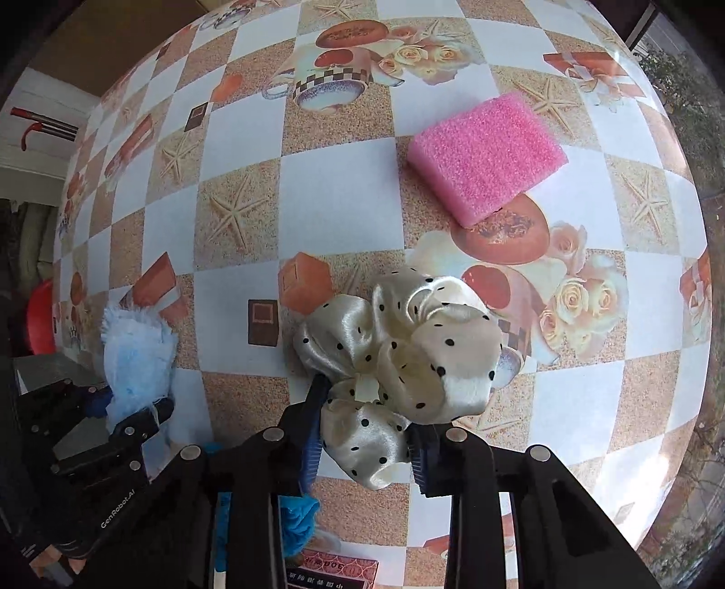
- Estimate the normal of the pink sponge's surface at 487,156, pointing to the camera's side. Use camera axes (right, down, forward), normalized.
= x=-0.10, y=0.06, z=-0.99
